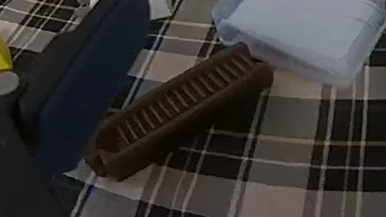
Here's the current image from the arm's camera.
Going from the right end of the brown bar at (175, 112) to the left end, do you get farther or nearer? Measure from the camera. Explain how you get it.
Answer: Ends: left (89, 166); right (260, 53)
Axis, right to left (right, down, forward): x=-0.80, y=0.58, z=-0.18
Result: nearer
